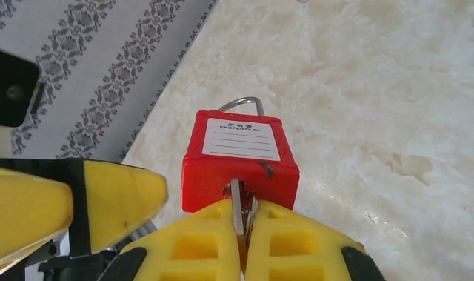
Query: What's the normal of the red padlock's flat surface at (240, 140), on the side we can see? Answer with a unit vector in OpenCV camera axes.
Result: x=0.06, y=-0.88, z=-0.47
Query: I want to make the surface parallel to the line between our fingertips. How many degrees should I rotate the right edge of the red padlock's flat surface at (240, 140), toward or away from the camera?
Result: Turn it 4 degrees toward the camera
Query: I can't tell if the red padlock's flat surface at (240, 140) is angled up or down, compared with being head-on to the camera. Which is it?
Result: Up
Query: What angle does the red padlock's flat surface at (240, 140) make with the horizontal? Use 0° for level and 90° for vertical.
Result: 54 degrees
